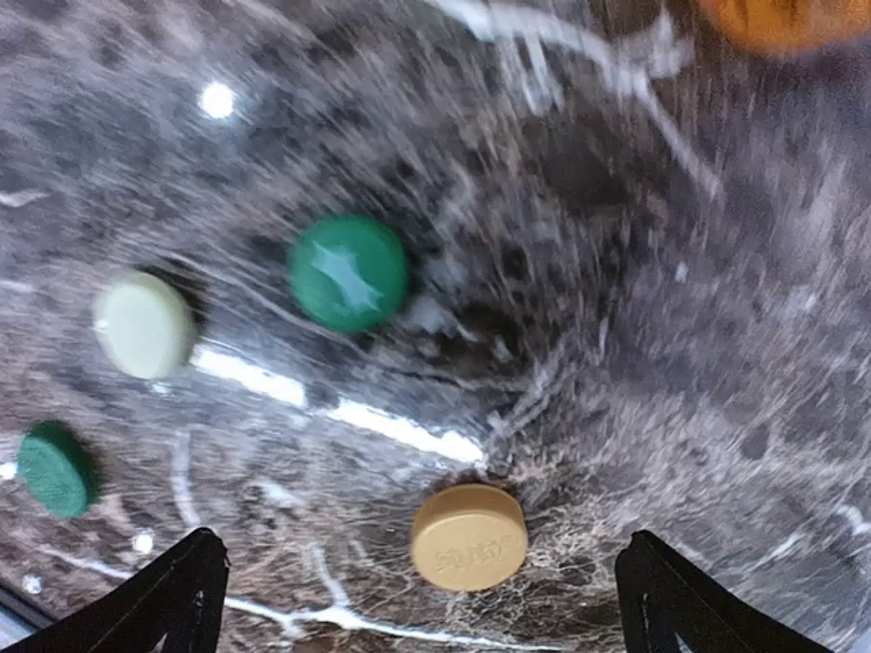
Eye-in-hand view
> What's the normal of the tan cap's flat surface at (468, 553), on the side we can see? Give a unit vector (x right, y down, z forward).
x=0.01, y=0.25, z=-0.97
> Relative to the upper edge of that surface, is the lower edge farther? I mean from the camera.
yes
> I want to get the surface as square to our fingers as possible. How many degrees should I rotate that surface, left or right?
turn it right by 1 degree
